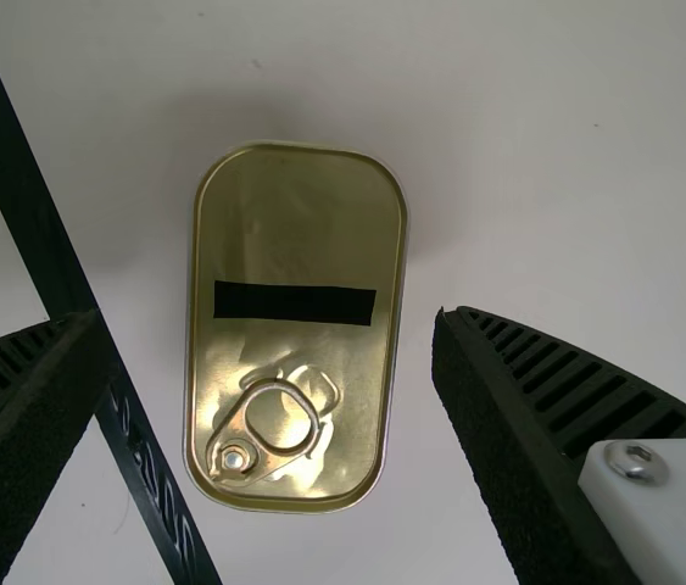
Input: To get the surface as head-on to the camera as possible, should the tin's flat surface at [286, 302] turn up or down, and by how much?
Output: Turn it 11 degrees up
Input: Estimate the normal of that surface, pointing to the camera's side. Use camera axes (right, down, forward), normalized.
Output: (0.10, 0.17, -0.98)
